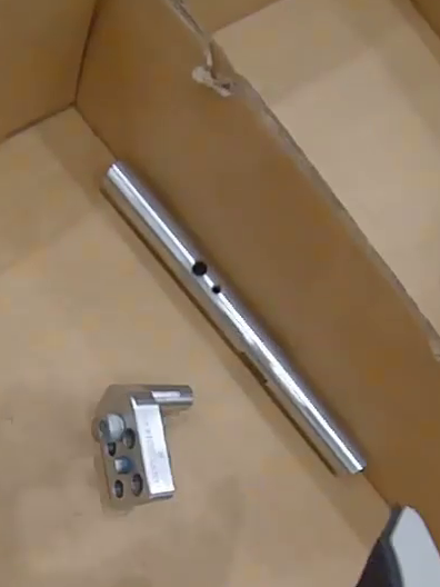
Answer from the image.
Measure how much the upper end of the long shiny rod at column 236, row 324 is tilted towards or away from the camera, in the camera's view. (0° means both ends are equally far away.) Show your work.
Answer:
Ends: upper column 107, row 167; lower column 356, row 475
Axis, lower to upper (right, down, forward): (-0.64, -0.76, 0.06)
Result: 0 degrees.
